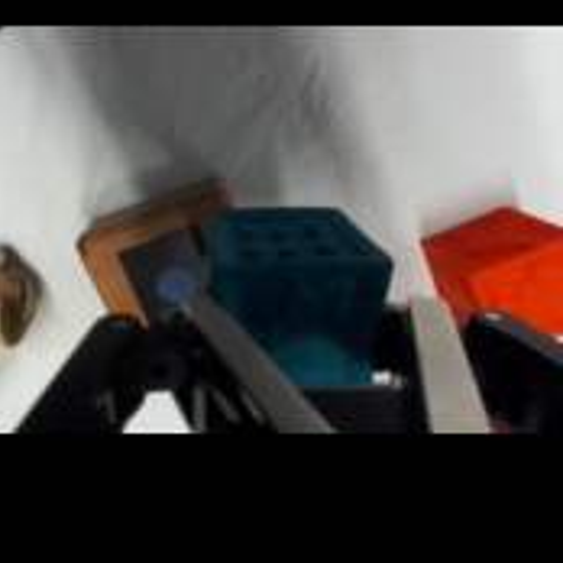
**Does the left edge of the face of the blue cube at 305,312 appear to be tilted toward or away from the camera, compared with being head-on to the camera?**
toward the camera

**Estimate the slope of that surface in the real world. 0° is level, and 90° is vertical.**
3 degrees

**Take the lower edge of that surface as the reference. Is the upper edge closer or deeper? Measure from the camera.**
closer

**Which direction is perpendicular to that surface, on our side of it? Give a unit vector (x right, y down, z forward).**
[0.19, 0.38, -0.91]

